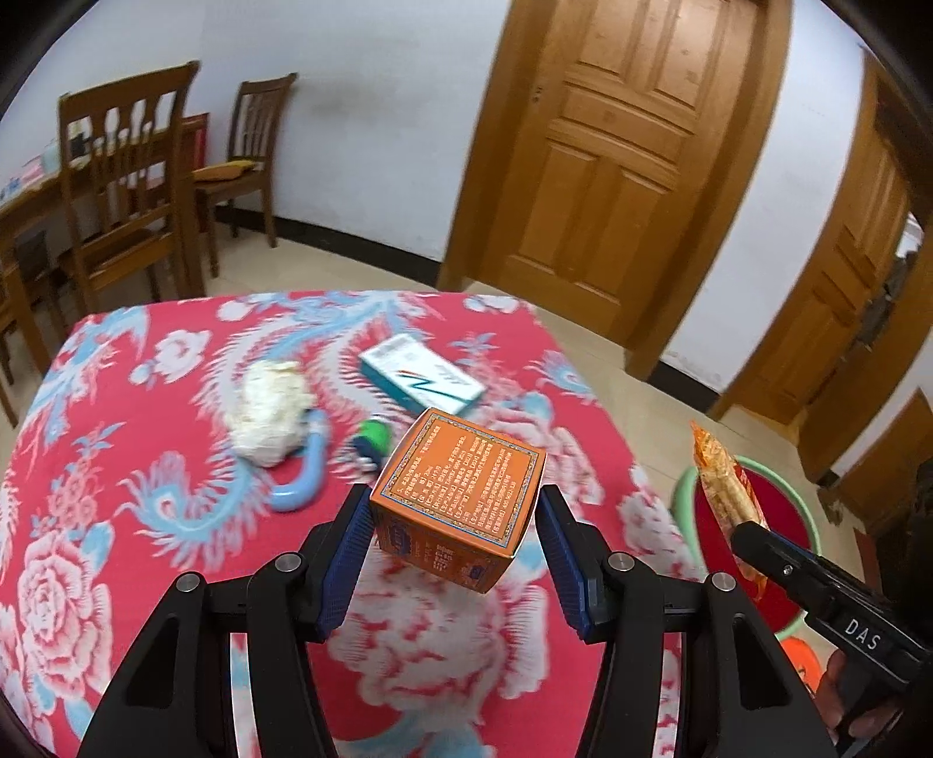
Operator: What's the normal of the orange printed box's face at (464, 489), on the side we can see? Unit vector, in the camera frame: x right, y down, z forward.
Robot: x=0.13, y=-0.70, z=-0.70
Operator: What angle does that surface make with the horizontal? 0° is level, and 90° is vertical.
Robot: 7°.
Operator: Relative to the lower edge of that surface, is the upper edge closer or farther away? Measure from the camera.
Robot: Farther away.
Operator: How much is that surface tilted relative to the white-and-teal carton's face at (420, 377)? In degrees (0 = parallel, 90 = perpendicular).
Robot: 6°.
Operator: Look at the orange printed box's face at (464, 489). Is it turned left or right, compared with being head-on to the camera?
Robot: Right.
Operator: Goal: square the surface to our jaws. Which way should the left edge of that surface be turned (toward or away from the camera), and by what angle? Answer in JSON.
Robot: {"turn": "away", "degrees": 6}
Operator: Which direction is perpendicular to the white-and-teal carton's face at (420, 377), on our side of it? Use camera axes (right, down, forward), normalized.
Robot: x=0.22, y=-0.73, z=-0.65
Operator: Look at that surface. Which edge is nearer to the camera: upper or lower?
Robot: Lower.
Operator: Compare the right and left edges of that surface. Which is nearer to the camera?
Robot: Left.
